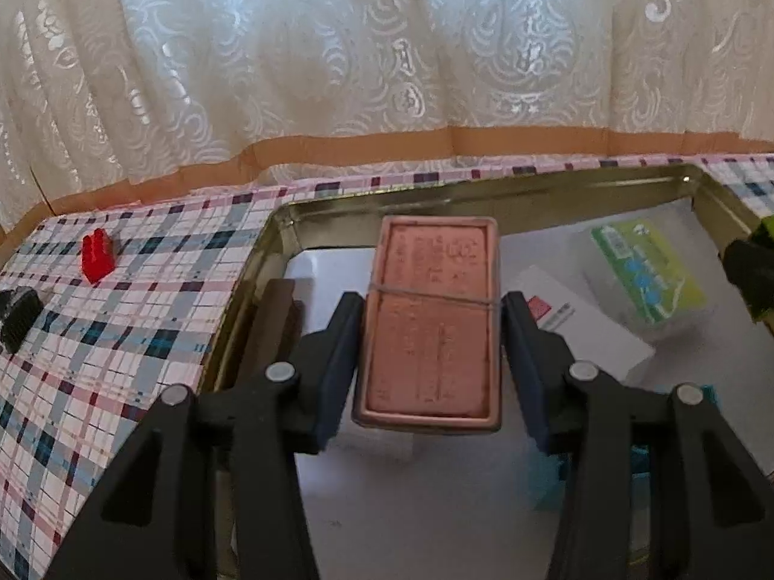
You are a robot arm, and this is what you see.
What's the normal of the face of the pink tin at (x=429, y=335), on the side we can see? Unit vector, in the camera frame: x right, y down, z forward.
[-0.11, -0.44, -0.89]
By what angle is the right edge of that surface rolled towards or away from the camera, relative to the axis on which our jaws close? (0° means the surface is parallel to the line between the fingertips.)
1 degree towards the camera
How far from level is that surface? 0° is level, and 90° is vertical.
17 degrees
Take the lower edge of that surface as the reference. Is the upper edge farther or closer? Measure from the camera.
Farther
